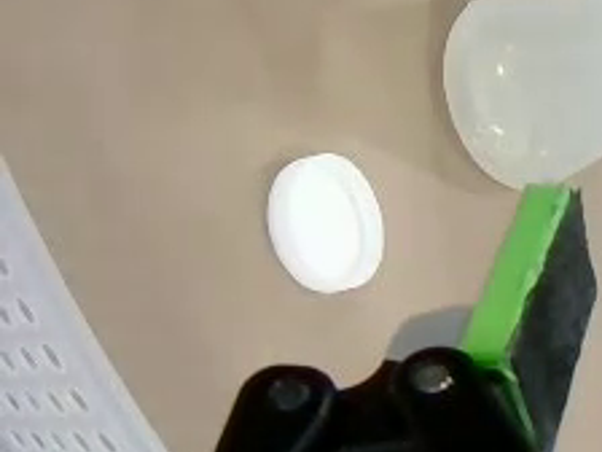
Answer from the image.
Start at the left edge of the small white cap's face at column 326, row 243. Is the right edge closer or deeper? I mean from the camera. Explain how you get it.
Normal (right, down, forward): x=0.64, y=-0.11, z=-0.76
Result: Deeper
